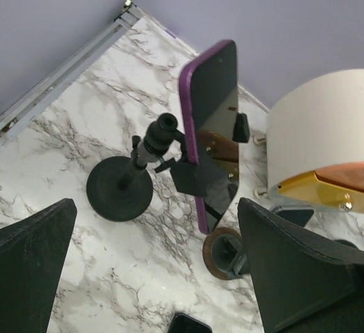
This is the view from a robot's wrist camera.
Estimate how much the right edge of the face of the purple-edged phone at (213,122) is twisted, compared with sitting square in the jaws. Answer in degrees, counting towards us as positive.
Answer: -55
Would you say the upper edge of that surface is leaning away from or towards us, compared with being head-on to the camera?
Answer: Towards us.
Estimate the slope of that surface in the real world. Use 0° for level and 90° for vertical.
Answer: 47°.
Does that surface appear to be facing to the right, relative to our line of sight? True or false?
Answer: True.
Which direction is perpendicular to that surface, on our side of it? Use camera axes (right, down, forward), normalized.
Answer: x=0.84, y=0.23, z=-0.49
